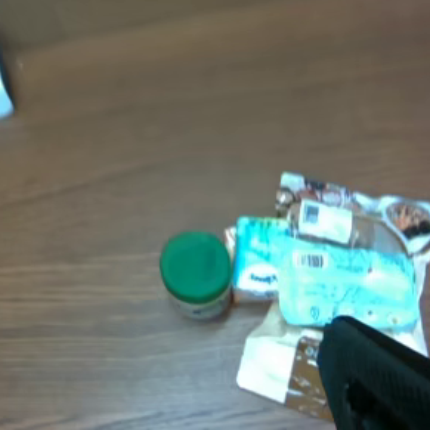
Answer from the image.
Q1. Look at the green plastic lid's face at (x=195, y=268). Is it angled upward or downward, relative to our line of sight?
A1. up

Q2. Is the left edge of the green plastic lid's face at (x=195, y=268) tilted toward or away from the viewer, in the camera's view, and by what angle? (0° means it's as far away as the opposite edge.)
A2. away by 3°

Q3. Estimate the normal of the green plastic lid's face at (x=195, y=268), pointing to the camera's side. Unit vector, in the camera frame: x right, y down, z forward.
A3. [-0.02, -0.37, -0.93]

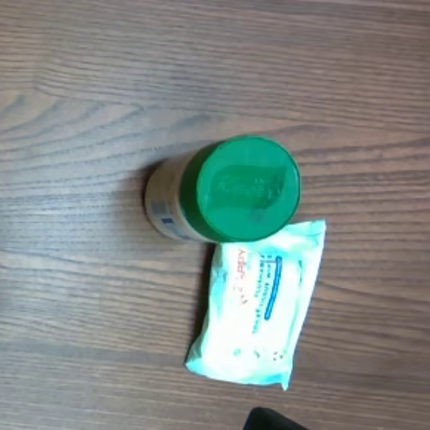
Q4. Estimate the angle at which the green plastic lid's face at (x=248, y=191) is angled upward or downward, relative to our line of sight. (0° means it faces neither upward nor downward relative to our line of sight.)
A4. up by 3°

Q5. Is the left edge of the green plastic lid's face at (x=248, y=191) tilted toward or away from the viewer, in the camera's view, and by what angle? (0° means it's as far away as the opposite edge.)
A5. toward by 31°

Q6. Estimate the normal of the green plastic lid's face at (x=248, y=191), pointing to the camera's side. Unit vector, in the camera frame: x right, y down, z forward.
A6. [0.46, 0.00, -0.89]

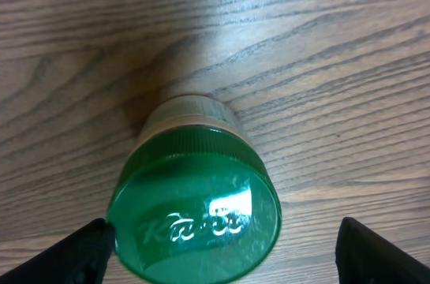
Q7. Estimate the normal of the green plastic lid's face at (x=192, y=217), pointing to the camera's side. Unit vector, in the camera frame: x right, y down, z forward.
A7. [0.07, 0.39, -0.92]

